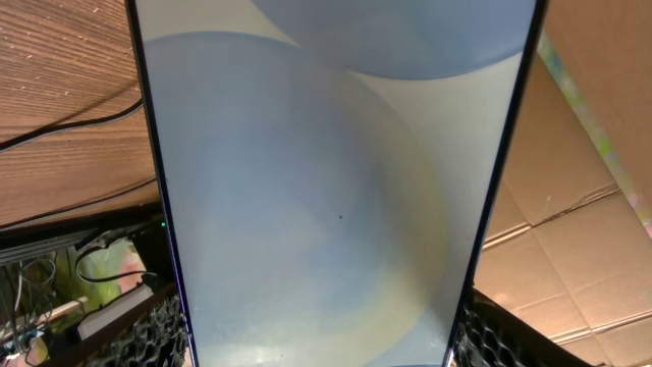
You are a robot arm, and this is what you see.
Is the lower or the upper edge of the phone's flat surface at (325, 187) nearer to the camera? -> upper
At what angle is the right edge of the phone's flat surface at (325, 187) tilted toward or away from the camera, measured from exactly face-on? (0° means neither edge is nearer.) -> 2° toward
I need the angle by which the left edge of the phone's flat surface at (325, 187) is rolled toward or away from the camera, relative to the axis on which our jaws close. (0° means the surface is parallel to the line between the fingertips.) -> 1° away
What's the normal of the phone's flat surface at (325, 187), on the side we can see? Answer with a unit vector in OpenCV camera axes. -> [-0.03, 0.35, -0.94]
